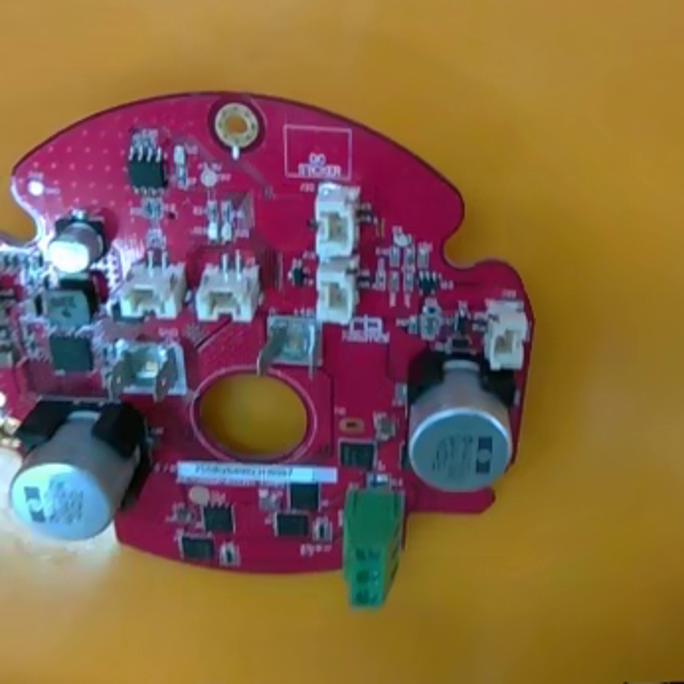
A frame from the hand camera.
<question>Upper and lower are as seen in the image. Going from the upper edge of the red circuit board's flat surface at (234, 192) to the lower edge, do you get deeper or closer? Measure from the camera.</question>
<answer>Deeper.</answer>
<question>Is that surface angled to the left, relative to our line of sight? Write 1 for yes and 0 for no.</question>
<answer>1</answer>
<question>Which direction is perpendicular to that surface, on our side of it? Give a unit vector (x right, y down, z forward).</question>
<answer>(-0.07, 0.49, -0.87)</answer>
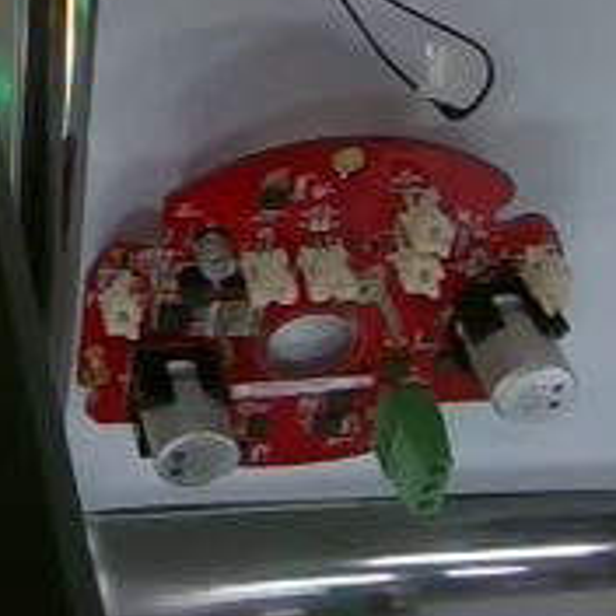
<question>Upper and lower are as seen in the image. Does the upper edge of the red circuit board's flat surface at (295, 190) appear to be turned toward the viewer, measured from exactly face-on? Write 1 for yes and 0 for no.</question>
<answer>1</answer>
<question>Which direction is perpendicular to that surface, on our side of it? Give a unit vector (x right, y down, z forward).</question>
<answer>(0.30, 0.78, -0.55)</answer>
